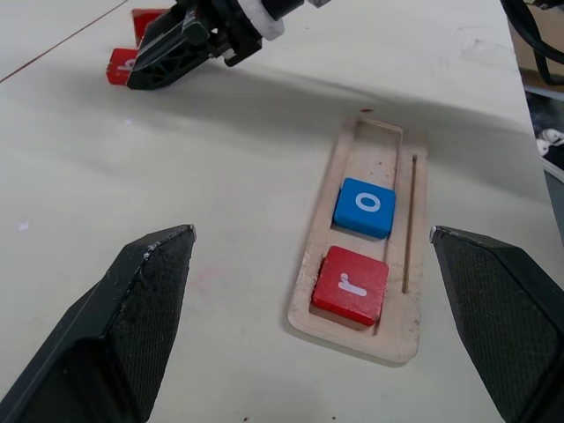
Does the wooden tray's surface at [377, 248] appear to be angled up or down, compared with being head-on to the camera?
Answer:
up
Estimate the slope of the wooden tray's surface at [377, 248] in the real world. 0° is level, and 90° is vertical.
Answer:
1 degree
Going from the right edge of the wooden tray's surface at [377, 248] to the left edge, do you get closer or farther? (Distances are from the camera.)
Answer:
closer
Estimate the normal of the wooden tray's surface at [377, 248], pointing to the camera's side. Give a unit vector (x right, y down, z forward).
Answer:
[0.10, -0.62, -0.78]
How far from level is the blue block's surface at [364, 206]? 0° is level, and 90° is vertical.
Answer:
3 degrees
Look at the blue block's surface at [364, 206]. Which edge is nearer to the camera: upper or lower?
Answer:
the lower edge
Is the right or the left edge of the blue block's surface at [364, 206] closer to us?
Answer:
the left edge
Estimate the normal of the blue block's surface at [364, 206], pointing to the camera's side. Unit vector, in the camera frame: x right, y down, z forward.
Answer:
[0.10, -0.58, -0.81]
